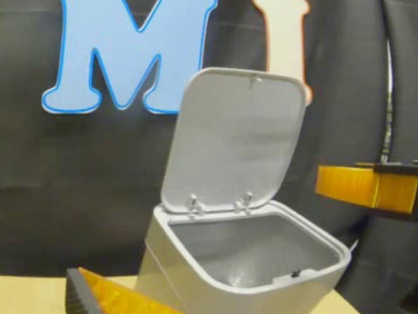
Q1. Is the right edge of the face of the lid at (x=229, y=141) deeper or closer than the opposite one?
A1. deeper

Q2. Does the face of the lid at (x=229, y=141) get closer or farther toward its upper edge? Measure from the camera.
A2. closer

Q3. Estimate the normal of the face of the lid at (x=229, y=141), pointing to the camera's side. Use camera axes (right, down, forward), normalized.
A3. x=0.53, y=0.34, z=-0.78

